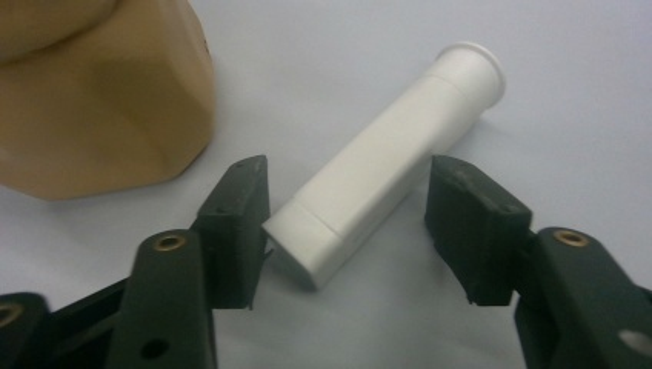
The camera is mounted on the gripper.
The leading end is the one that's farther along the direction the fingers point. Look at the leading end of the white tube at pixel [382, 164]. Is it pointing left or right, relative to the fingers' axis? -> right
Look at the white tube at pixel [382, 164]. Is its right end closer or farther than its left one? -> farther
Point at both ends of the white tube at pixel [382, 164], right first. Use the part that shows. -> [491, 54] and [285, 261]
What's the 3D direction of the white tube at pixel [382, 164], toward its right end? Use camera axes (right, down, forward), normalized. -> [0.70, -0.67, 0.27]
